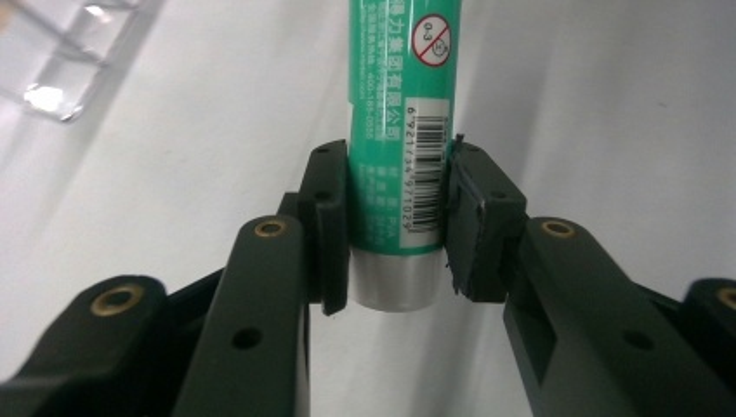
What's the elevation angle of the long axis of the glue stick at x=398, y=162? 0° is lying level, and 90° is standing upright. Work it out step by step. Ends: lower x=392, y=310; upper x=404, y=0
Axis, upper to lower (right, down, forward): (-0.02, 0.98, 0.21)
Up: (-0.30, -0.32, -0.90)
Result: 30 degrees
